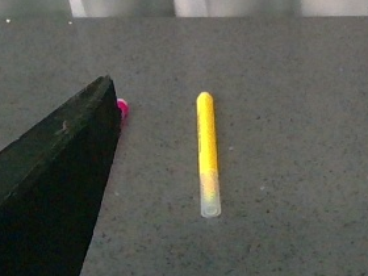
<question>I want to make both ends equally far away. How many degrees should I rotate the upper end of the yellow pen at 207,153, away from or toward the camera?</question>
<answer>turn it toward the camera by 41°</answer>
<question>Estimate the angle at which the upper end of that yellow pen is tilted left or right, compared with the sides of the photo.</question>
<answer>left by 3°</answer>
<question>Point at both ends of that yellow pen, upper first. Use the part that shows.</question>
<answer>204,92 and 211,217</answer>
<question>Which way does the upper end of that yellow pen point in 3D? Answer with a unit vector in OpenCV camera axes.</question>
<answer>[-0.02, -0.74, 0.67]</answer>
